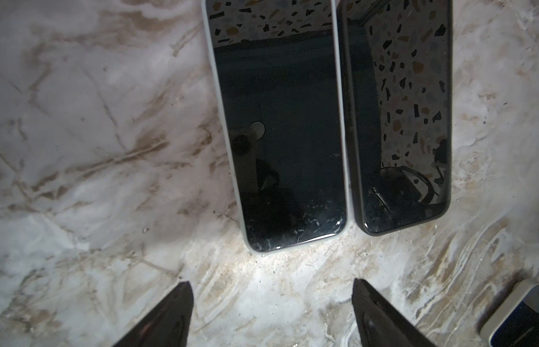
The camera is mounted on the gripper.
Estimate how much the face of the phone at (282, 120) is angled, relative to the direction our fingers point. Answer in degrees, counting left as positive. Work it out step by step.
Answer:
Normal (right, down, forward): (0.14, 0.13, -0.98)
Fingers: (0.01, -0.41, 0.91)
Result: -9
